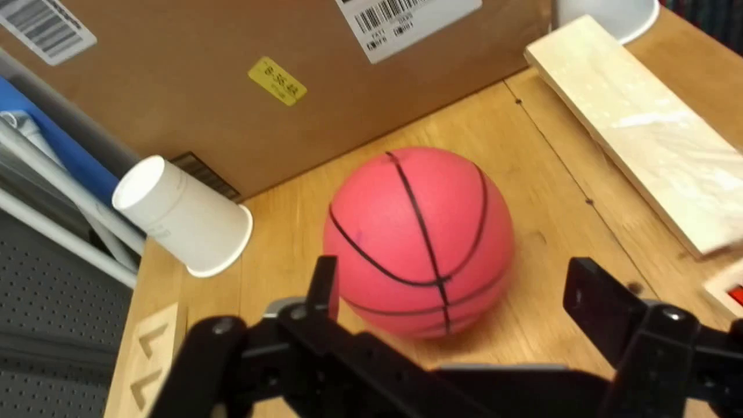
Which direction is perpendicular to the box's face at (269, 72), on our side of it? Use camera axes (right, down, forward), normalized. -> (0.14, 0.77, -0.63)
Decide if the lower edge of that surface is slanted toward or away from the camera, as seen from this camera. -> Away from the camera.
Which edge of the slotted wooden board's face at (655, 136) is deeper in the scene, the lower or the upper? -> The upper edge.
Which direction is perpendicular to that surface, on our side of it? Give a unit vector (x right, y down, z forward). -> (-0.43, -0.47, -0.77)
